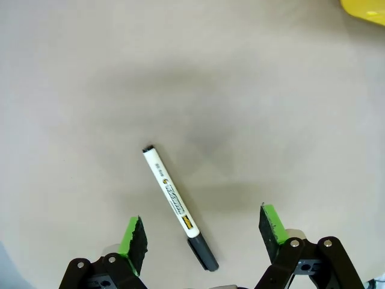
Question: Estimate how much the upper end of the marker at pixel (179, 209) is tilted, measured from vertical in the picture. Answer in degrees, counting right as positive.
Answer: -28

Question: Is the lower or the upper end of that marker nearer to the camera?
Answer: upper

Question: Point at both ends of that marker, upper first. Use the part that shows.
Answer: (147, 146) and (213, 271)

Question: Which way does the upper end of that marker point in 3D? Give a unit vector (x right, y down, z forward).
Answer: [-0.40, -0.90, -0.17]

